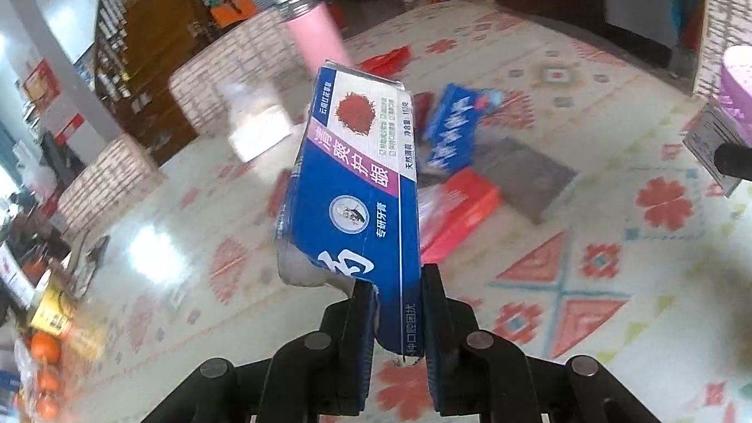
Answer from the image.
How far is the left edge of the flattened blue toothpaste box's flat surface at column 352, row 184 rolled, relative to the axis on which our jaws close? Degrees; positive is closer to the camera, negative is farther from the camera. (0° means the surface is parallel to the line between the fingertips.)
21
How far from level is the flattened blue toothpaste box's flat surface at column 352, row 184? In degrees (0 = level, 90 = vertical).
42°
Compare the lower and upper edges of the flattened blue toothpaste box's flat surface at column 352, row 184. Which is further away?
upper
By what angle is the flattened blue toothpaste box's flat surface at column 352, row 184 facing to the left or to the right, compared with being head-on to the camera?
19° right
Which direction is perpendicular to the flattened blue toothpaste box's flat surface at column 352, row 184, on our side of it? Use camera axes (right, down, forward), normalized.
(0.32, -0.50, -0.80)
